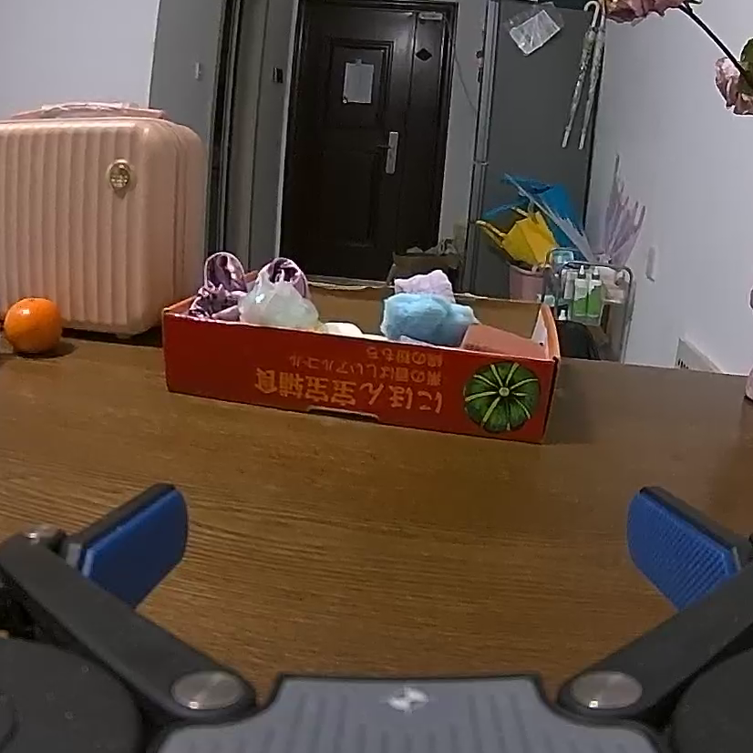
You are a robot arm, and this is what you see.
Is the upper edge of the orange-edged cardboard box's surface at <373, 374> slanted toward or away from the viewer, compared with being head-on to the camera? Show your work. Normal (right, down, forward): [-0.20, 0.35, -0.92]
Result: toward
